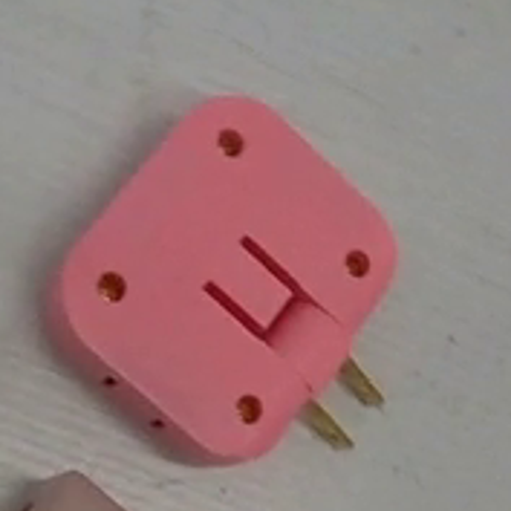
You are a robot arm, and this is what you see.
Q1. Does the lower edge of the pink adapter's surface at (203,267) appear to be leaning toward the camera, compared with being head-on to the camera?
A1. Yes.

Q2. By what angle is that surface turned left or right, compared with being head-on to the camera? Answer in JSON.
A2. {"direction": "right", "degrees": 23}

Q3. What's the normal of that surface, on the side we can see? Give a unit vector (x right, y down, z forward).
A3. x=0.42, y=-0.23, z=-0.88

